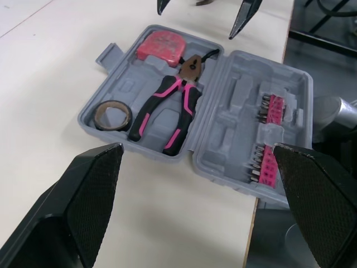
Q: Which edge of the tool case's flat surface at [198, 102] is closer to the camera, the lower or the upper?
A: the lower edge
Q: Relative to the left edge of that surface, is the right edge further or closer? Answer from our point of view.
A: further
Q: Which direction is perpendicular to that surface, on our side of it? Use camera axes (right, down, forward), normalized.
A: (0.09, -0.47, -0.88)
